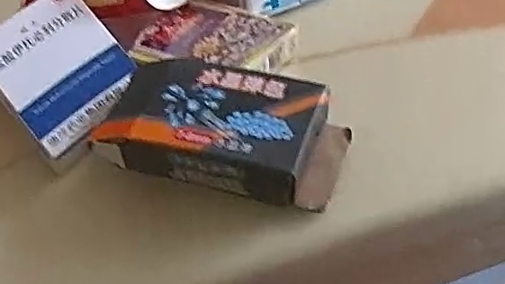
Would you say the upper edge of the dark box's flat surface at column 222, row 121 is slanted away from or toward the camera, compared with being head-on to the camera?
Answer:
away
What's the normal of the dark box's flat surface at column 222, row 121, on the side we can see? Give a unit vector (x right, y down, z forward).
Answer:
[-0.03, -0.62, -0.78]
